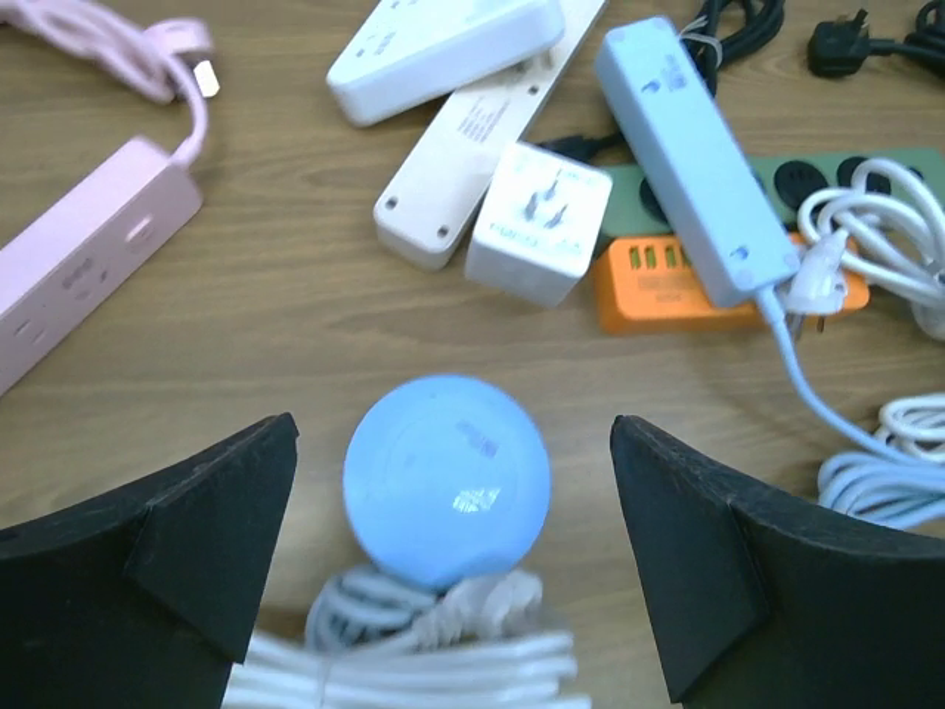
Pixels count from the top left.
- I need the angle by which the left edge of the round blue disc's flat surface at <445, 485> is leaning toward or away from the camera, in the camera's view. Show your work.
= Normal (right, down, forward): [0.22, -0.29, -0.93]
Result: 10 deg toward
